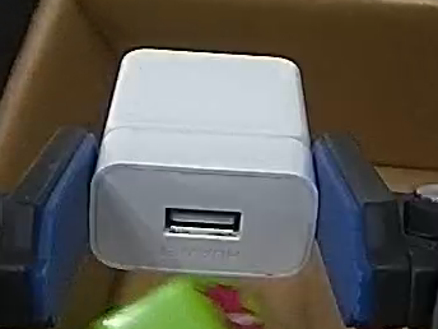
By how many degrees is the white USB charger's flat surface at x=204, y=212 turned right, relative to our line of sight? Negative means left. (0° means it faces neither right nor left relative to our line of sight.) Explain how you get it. Normal (right, down, forward): x=-0.06, y=0.57, z=-0.82
Result: -5
